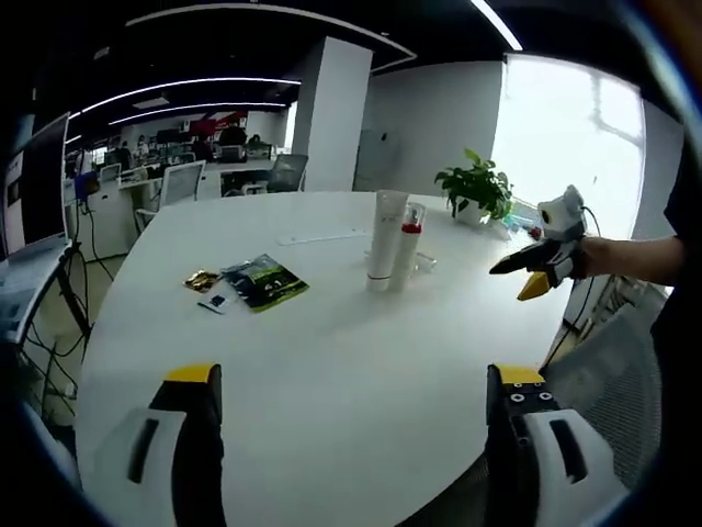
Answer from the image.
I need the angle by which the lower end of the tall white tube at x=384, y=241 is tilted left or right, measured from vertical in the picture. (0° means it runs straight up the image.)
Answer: 10° left.
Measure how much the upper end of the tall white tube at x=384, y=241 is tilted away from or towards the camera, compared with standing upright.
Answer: 1° away.
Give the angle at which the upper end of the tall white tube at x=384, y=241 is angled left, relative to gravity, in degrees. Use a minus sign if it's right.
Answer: 1
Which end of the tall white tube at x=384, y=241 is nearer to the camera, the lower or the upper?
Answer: Upper.
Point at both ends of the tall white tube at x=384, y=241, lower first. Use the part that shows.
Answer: x=375, y=291 and x=392, y=190
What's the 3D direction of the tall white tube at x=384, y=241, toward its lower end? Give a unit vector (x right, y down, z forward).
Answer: (-0.10, 0.89, 0.45)
